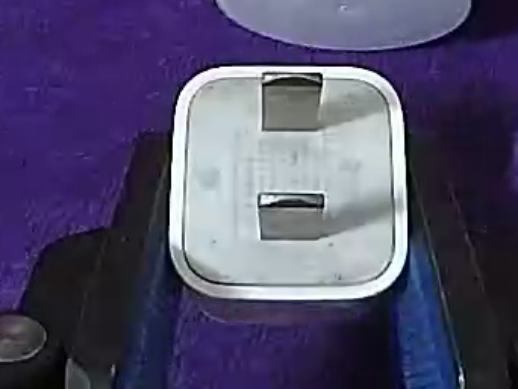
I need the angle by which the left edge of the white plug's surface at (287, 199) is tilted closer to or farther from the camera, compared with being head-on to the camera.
3° closer.
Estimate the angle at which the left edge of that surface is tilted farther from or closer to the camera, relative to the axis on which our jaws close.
3° closer.
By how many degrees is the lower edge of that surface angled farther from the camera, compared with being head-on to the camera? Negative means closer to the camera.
-9
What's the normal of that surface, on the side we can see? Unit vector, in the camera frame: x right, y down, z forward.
[0.03, -0.16, -0.99]
